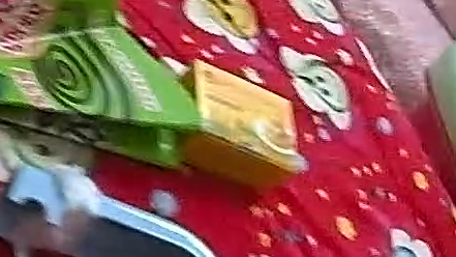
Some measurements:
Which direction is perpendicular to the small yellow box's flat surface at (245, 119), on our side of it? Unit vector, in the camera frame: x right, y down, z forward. [0.60, -0.50, -0.62]
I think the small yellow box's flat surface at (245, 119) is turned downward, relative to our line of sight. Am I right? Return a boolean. false
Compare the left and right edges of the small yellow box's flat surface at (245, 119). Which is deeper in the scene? the right edge
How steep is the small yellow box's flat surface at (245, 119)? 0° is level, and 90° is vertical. 3°
